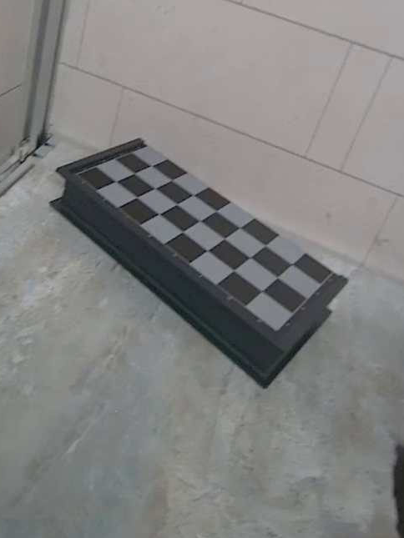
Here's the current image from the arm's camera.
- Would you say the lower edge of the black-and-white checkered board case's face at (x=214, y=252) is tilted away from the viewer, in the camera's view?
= Nope.
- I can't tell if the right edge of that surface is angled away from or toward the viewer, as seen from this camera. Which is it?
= Away from the viewer.
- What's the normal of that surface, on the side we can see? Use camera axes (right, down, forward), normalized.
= x=0.29, y=-0.74, z=-0.61
